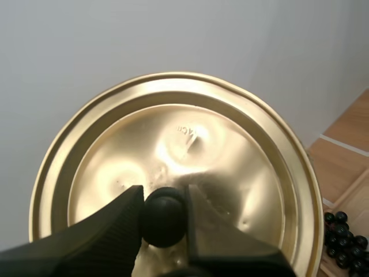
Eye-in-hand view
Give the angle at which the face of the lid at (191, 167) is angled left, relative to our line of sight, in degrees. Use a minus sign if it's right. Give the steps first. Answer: Normal (right, down, forward): [-0.10, -0.10, -0.99]
Result: 4
